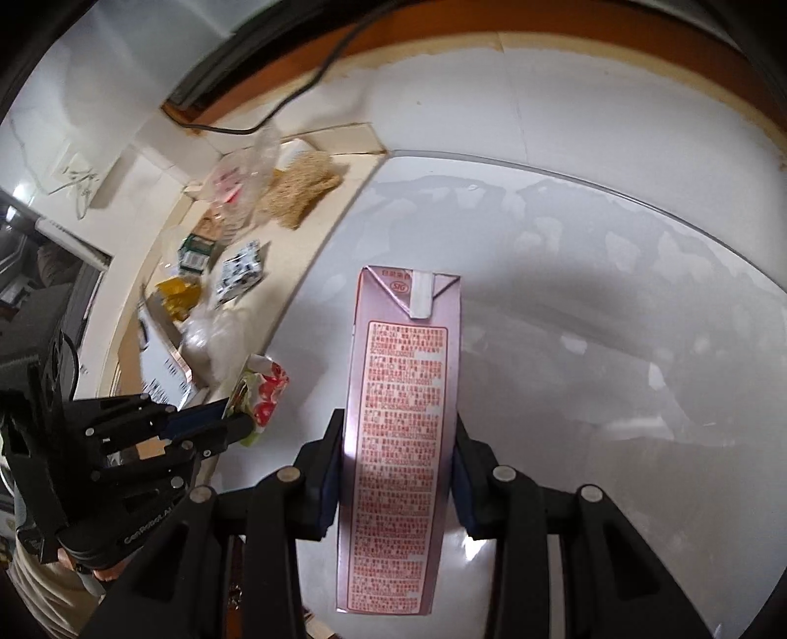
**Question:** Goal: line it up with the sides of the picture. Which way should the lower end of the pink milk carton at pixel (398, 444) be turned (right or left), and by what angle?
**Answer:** turn it right by 5°

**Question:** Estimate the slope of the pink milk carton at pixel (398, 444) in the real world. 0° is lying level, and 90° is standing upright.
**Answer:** 3°

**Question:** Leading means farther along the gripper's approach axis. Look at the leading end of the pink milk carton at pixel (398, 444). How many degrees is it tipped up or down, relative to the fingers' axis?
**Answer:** up by 62°

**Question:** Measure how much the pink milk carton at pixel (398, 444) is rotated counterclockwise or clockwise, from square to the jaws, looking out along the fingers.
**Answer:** clockwise by 5°

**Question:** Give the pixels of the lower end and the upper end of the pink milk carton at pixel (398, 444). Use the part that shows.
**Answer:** (381, 616) and (412, 268)

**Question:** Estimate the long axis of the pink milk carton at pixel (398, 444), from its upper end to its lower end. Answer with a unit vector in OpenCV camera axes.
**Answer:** [-0.09, 0.95, -0.29]

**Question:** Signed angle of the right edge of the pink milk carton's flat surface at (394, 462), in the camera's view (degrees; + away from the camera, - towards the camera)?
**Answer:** 0

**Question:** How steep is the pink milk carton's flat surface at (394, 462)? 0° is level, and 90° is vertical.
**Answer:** 25°

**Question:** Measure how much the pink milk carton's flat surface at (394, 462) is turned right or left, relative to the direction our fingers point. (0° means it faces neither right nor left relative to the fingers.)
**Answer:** 0°

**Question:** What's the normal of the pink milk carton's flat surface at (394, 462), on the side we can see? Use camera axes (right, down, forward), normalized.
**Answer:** [0.00, -0.29, -0.96]

